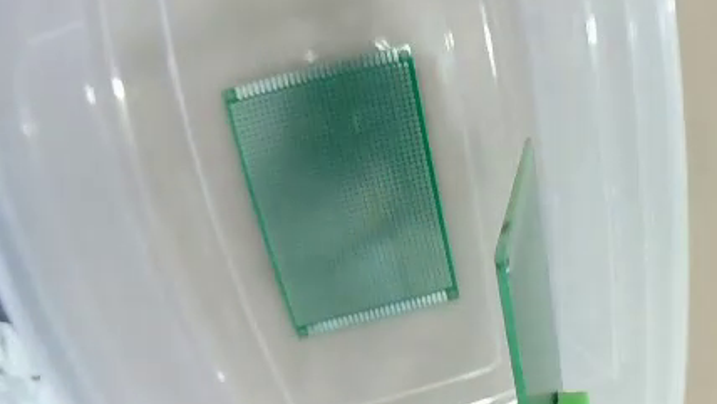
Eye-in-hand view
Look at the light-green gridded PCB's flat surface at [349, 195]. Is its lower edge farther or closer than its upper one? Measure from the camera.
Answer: Farther.
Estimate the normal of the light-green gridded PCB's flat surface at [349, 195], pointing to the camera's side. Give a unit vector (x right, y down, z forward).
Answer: x=0.04, y=0.30, z=-0.95
